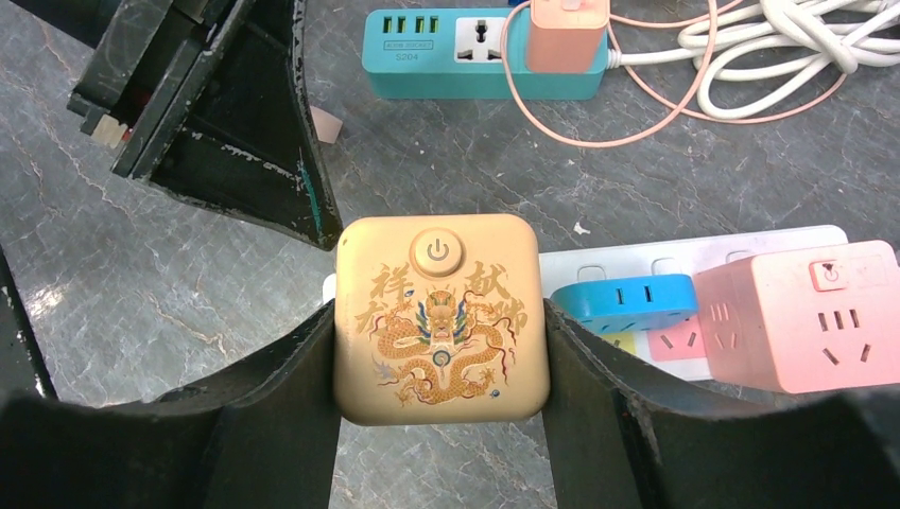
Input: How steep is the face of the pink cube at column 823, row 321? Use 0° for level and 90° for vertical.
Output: 2°
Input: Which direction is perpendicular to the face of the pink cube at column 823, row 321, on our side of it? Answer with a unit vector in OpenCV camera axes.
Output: x=-0.08, y=-0.18, z=-0.98
